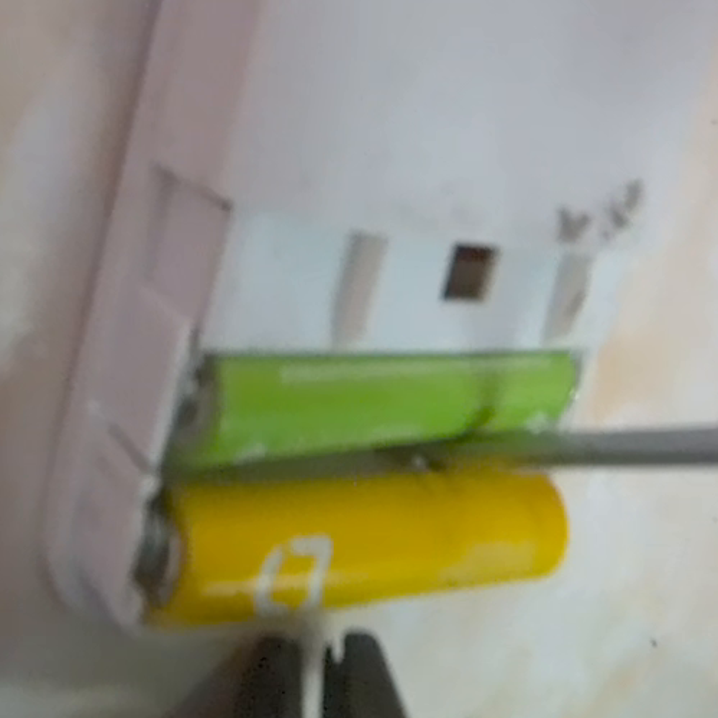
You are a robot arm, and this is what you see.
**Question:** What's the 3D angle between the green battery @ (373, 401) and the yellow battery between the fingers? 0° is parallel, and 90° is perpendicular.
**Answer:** 4 degrees.

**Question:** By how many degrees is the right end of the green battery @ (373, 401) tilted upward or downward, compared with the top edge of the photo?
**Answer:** 4 degrees upward.

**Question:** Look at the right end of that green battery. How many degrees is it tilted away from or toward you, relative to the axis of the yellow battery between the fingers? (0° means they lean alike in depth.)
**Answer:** 2 degrees away from me.

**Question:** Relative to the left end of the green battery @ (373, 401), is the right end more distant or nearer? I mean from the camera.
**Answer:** More distant.

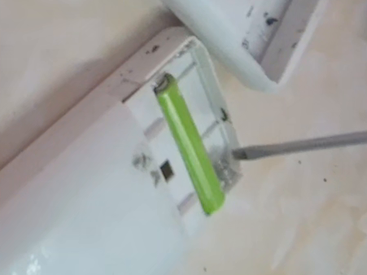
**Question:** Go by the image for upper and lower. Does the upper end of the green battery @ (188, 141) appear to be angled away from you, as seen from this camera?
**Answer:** No.

